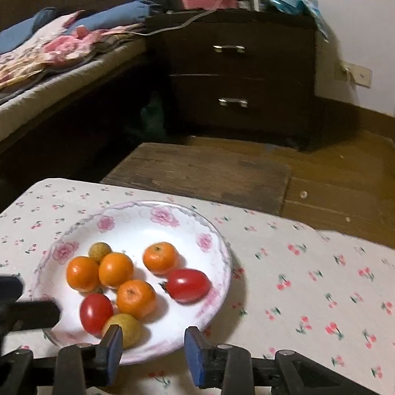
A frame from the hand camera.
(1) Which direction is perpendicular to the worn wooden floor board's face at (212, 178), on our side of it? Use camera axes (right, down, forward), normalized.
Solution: (-0.06, -0.80, -0.60)
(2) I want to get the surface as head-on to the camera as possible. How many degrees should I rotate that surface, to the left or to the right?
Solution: Turn it 3° to the right
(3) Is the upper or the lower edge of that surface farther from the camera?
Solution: The upper edge
